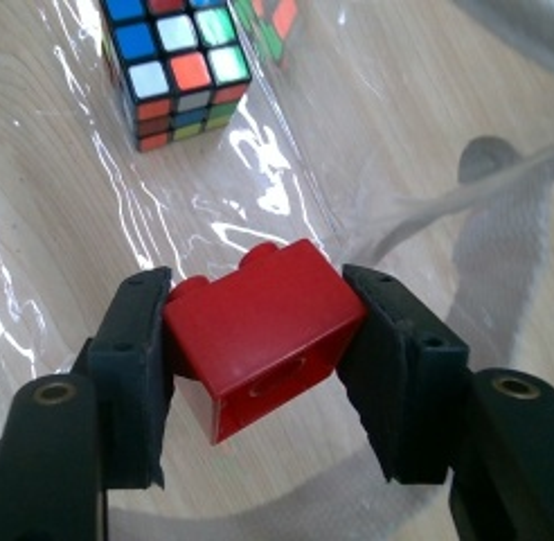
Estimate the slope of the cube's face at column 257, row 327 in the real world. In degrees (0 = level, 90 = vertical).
27°
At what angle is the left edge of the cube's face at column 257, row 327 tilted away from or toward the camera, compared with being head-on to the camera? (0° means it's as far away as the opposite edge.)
7° toward
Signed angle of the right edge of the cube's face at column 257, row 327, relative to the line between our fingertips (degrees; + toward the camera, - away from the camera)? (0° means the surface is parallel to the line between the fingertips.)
-2
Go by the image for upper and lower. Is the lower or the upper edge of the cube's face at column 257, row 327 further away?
Upper
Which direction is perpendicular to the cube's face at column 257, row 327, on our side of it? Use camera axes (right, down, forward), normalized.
(0.14, -0.53, -0.84)
